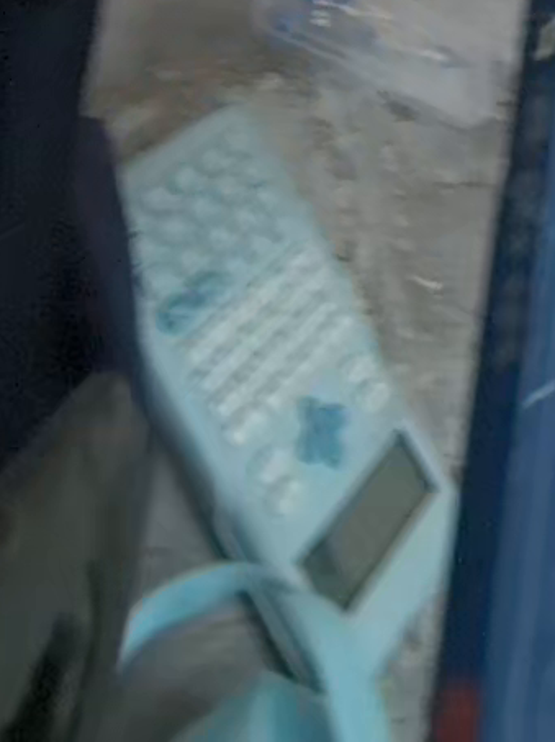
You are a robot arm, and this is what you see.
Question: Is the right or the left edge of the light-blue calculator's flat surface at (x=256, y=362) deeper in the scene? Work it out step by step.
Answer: Normal (right, down, forward): x=0.60, y=-0.24, z=-0.77
Result: right

